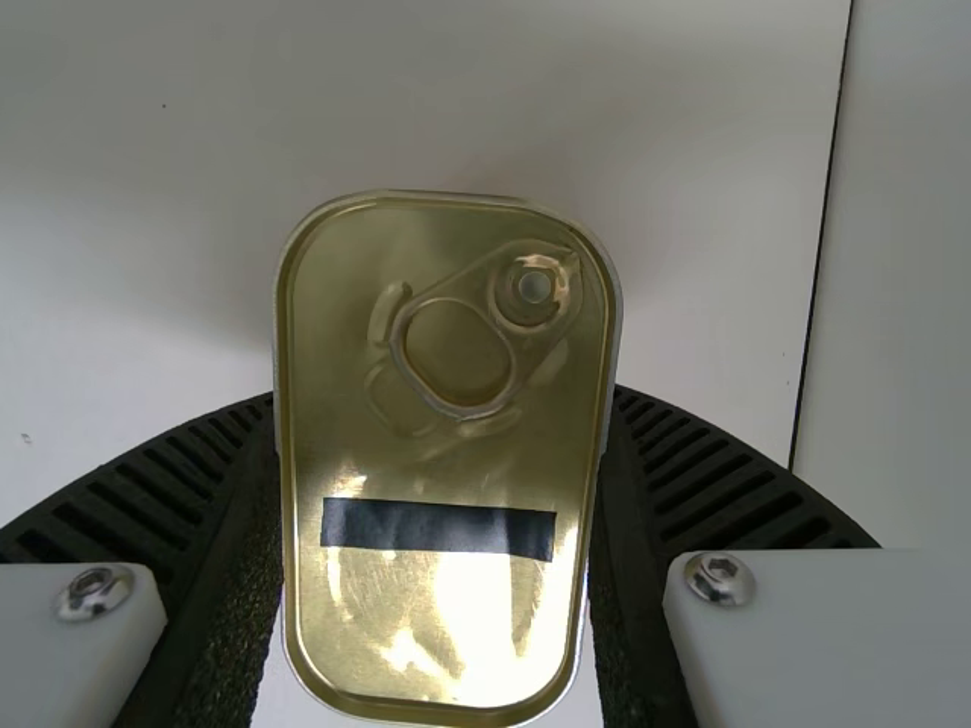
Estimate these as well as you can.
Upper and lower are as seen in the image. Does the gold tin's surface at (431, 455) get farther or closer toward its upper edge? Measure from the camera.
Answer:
closer
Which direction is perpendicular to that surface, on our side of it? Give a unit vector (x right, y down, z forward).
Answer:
(0.00, 0.15, -0.99)
